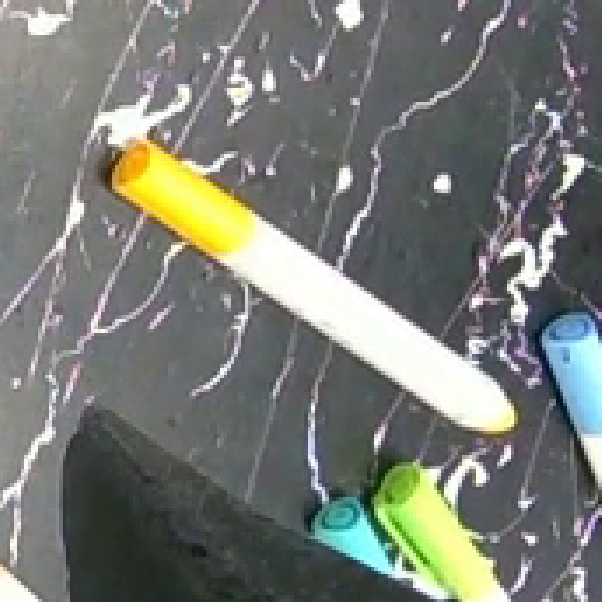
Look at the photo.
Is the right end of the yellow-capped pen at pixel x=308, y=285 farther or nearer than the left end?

farther

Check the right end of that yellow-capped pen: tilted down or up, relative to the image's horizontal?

down

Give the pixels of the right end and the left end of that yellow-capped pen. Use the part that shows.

x=512, y=426 and x=121, y=156

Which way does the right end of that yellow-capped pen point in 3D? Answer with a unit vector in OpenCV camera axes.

x=0.62, y=0.44, z=0.65

